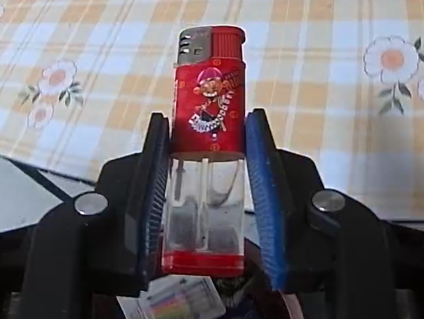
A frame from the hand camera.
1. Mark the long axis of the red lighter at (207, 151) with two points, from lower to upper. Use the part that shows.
(199, 275) and (214, 25)
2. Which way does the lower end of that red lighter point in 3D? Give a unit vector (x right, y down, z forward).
(-0.06, 0.99, -0.15)
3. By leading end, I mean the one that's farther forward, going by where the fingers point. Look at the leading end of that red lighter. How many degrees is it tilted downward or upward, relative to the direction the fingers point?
48 degrees up
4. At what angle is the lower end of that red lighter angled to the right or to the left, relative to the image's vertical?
4 degrees left
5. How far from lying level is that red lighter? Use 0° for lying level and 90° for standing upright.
15 degrees
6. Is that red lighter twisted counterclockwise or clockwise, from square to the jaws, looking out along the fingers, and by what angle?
4 degrees CW
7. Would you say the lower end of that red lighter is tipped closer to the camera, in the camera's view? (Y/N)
Y
